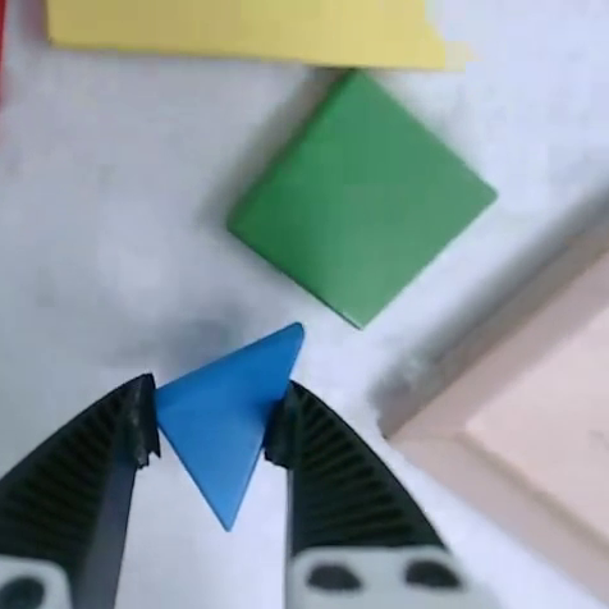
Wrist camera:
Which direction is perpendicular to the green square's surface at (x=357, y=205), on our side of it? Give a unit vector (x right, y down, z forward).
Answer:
(0.16, 0.37, -0.92)
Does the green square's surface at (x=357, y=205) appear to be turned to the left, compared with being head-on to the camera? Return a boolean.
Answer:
False
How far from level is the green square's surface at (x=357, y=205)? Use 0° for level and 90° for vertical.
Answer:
4 degrees
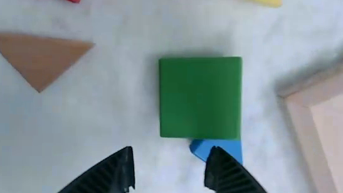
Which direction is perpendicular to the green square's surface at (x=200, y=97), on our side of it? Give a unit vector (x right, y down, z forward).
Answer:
(-0.05, 0.05, -1.00)
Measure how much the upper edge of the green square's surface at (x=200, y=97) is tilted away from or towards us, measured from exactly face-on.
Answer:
3 degrees towards us
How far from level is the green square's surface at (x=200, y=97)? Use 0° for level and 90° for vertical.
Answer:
14 degrees
